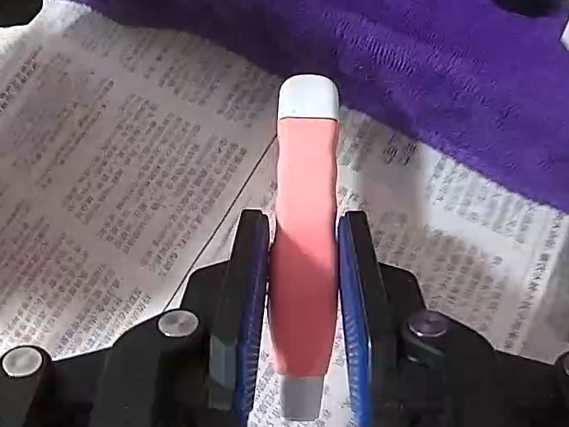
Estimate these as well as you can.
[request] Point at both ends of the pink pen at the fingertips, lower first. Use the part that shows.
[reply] <299, 420> and <310, 75>
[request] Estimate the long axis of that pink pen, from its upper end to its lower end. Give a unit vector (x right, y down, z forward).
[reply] [-0.04, 0.98, -0.19]
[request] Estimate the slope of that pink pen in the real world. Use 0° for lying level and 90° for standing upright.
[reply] 7 degrees
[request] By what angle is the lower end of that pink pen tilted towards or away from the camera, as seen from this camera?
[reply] 8 degrees towards
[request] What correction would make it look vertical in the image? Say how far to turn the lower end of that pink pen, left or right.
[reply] turn it 2 degrees right
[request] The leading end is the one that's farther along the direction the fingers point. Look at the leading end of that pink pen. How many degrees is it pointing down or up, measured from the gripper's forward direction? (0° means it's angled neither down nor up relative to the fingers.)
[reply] 51 degrees up
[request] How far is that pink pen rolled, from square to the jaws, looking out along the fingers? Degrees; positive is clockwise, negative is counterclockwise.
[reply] 2
